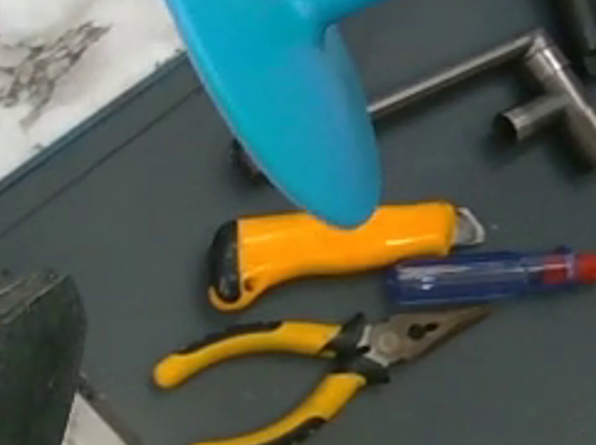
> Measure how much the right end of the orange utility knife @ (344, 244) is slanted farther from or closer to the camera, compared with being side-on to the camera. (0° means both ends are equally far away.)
Farther by 25 deg.
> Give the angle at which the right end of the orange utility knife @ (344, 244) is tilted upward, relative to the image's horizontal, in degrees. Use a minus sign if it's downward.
10
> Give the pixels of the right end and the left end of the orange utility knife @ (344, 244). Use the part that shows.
(482, 221) and (204, 268)
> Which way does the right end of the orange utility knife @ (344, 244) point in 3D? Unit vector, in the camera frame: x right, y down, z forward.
(0.91, -0.14, 0.38)
